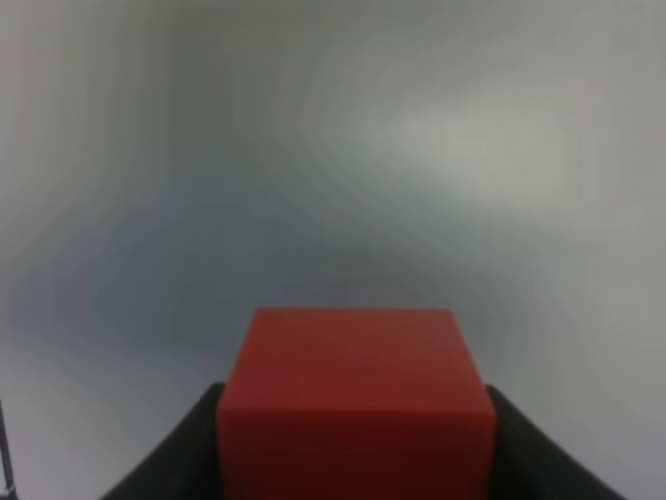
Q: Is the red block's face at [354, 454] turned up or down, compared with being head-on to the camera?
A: Down
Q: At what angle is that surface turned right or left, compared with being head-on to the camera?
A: Right by 3°
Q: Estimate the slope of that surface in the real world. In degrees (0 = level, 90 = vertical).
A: 4°
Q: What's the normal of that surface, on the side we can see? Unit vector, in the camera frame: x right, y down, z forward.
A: x=0.01, y=0.23, z=-0.97
